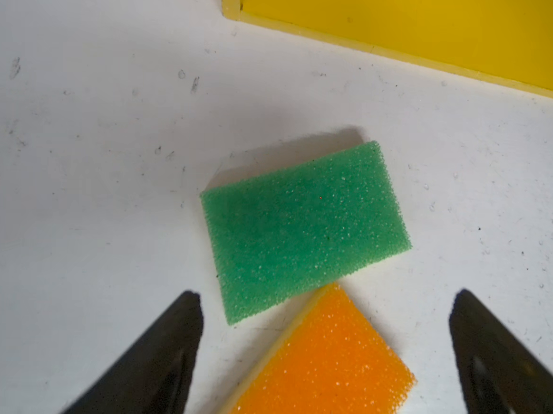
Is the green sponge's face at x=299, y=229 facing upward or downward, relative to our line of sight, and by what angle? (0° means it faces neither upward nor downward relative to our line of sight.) Down by 3 deg
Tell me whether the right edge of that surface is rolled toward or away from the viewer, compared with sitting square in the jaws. Away
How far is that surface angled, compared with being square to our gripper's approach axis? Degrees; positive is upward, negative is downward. 41
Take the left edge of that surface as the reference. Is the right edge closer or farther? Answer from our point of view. Farther
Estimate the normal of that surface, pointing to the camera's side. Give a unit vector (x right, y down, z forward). (0.13, 0.00, -0.99)
